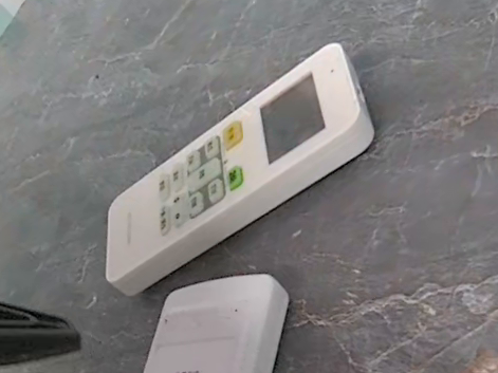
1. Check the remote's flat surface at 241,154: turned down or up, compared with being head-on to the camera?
Up.
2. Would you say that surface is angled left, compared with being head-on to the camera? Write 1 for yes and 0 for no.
1
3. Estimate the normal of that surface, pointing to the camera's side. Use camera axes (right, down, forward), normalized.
[-0.57, -0.58, -0.58]
